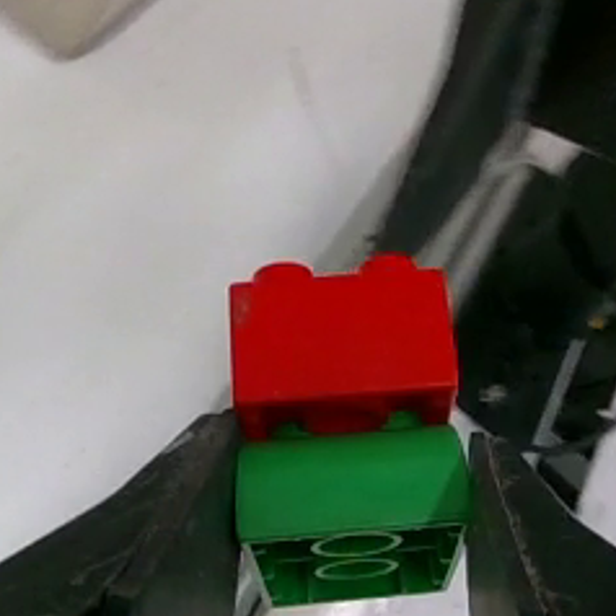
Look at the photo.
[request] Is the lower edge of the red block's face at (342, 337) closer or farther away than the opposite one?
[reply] Closer.
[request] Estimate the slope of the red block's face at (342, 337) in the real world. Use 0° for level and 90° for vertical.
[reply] 32 deg.
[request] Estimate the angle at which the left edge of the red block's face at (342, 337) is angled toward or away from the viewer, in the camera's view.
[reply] 2 deg away.
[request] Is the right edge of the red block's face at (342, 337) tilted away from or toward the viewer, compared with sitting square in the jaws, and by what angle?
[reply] 1 deg away.
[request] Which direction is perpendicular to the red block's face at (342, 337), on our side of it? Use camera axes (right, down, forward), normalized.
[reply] x=-0.06, y=-0.46, z=-0.89
